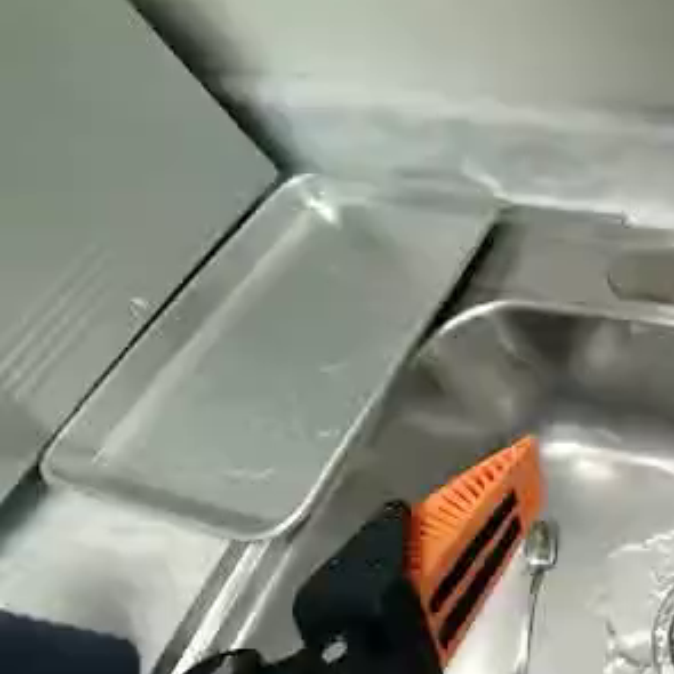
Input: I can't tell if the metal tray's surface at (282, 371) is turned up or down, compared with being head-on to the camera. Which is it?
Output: up
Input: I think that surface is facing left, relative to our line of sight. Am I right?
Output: yep
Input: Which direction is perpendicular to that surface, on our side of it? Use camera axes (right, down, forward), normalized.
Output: (-0.54, -0.55, -0.63)
